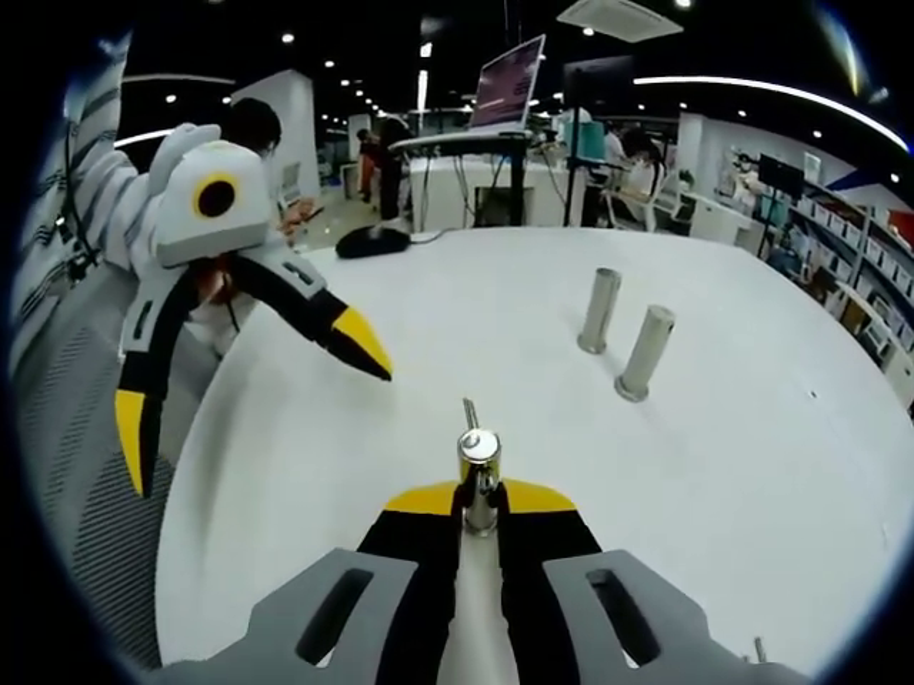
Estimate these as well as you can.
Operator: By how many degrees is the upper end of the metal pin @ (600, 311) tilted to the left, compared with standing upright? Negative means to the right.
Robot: -1
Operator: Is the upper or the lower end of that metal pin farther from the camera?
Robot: the lower end
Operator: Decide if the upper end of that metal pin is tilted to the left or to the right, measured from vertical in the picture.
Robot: to the right
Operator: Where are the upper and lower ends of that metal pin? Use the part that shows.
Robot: (611, 269) and (587, 352)
